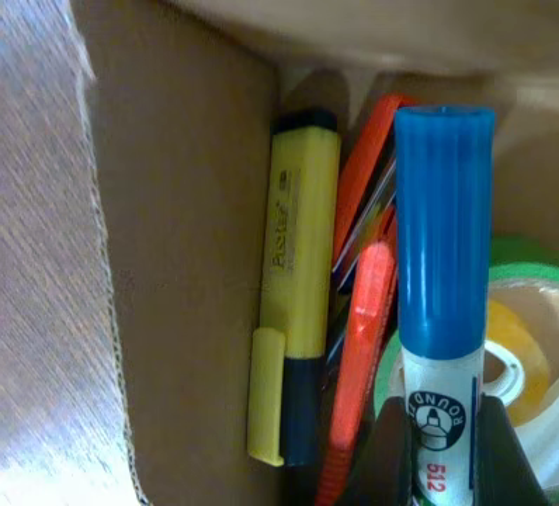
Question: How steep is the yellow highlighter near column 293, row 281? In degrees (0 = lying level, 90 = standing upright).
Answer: 13 degrees.

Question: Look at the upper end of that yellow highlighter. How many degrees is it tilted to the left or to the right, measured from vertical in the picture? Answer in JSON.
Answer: {"direction": "right", "degrees": 5}

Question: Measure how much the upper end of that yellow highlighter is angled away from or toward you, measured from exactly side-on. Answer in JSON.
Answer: {"direction": "toward", "degrees": 6}

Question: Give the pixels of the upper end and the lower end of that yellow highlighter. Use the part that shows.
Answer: column 308, row 106 and column 278, row 466

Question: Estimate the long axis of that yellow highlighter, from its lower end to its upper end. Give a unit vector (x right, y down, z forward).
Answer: [0.08, -1.00, -0.03]

